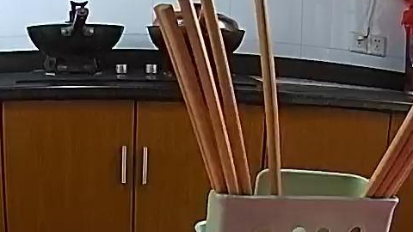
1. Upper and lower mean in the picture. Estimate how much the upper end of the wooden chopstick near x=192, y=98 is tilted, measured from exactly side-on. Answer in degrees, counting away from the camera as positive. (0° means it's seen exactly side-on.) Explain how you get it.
Ends: upper x=162, y=3; lower x=220, y=193
Axis, lower to upper (right, down, forward): x=-0.23, y=-0.84, z=-0.49
Result: -28
